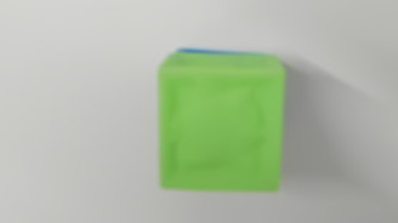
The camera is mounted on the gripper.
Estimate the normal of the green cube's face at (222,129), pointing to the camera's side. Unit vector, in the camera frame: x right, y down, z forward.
(0.01, 0.19, -0.98)

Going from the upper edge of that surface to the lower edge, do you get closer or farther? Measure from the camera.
farther

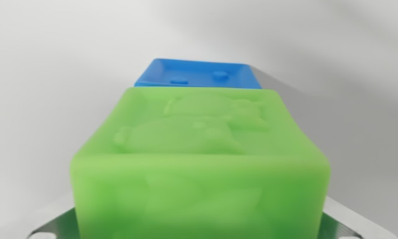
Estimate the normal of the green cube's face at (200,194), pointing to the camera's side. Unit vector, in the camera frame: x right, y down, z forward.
(0.01, 0.46, -0.89)

